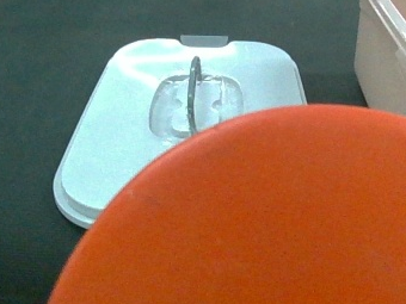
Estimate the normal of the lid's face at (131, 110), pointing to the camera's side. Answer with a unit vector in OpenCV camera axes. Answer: x=-0.01, y=-0.78, z=-0.62
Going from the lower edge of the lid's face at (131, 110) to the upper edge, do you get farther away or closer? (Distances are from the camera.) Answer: farther away
